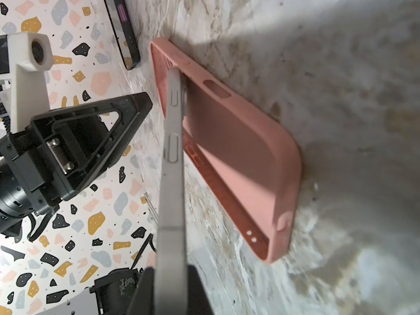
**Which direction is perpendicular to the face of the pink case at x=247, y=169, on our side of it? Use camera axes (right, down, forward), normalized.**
x=-0.87, y=0.35, z=-0.34

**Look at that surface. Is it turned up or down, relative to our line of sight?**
Down.

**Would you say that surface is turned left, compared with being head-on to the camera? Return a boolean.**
True

